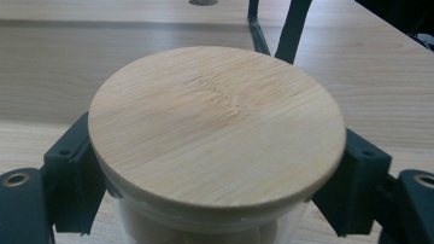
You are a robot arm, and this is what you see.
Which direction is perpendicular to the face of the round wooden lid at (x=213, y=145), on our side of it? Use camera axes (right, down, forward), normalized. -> [0.08, -0.74, -0.67]
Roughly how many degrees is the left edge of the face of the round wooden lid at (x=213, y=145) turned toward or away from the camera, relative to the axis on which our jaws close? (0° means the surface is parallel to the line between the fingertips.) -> 1° away
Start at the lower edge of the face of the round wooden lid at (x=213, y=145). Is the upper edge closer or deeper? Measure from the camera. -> Deeper
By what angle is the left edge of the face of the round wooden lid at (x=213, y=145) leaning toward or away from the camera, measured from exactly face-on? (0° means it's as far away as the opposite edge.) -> 6° toward
